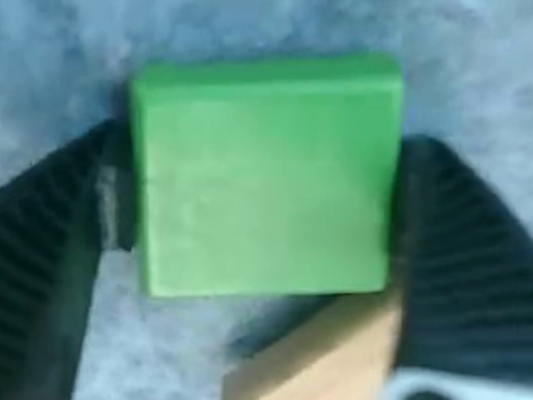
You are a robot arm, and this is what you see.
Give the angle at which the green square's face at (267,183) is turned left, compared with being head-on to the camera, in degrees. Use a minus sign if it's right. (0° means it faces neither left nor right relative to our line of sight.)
-5
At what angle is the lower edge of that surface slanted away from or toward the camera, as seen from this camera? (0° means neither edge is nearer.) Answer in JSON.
{"direction": "away", "degrees": 35}
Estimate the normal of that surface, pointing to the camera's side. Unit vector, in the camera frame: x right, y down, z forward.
[0.08, 0.59, -0.80]
